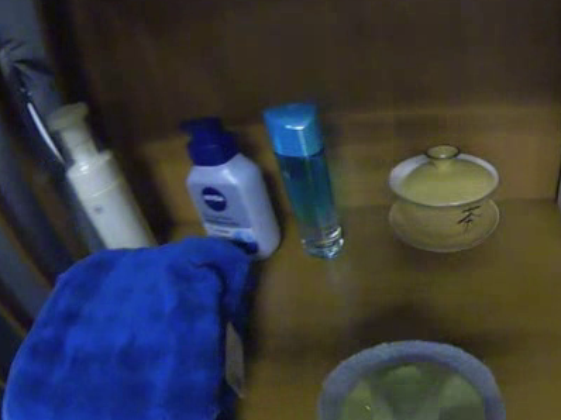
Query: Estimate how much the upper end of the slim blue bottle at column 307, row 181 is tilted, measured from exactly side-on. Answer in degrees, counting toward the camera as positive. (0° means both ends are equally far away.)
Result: 30
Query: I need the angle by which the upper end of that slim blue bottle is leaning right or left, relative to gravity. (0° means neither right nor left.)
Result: 0°.
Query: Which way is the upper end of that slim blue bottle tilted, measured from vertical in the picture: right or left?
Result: Left.
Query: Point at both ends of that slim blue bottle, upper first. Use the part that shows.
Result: column 287, row 104 and column 330, row 259
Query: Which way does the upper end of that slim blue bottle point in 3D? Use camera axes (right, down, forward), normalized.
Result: (-0.25, -0.82, -0.52)
